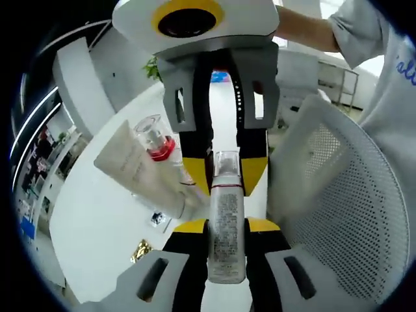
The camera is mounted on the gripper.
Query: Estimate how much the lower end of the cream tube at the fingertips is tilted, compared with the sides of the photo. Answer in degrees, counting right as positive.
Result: 0
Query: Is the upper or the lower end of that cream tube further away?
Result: upper
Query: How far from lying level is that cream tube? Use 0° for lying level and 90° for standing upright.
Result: 2°
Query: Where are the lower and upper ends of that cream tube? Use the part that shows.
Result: column 226, row 283 and column 226, row 151
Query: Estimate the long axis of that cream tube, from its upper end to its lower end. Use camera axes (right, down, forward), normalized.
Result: [-0.08, 0.75, -0.66]
